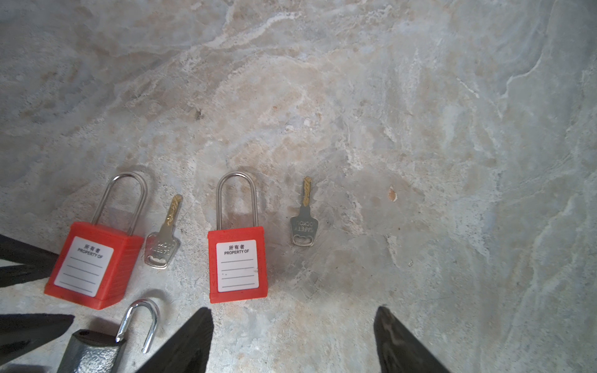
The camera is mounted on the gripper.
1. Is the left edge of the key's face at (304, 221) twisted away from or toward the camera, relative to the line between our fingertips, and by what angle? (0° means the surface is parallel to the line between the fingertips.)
Toward the camera by 3 degrees
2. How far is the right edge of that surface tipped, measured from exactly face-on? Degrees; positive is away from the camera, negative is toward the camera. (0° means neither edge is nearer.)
8
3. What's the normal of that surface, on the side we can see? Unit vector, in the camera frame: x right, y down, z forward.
[0.11, -0.22, -0.97]
